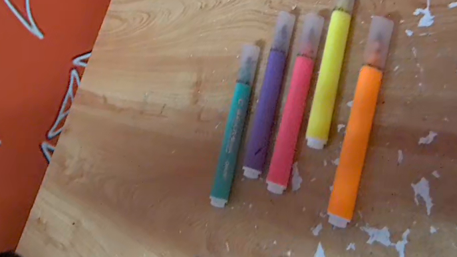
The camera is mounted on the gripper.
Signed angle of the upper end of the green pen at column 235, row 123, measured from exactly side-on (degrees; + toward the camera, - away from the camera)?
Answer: -13
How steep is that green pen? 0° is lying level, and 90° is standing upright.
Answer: 2 degrees
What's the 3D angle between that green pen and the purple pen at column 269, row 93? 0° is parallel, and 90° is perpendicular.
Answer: 5 degrees
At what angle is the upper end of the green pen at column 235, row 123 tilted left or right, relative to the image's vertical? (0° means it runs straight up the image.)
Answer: 12 degrees right
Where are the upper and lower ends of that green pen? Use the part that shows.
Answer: column 252, row 44 and column 217, row 207
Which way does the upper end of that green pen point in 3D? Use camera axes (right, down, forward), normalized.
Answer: [0.23, -0.95, 0.21]
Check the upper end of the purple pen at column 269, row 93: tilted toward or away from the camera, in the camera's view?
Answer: Away from the camera
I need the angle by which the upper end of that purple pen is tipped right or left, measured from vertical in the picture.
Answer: 13 degrees right
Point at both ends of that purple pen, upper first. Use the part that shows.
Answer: column 287, row 12 and column 250, row 178
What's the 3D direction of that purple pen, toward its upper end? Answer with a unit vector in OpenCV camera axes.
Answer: [0.26, -0.96, 0.13]
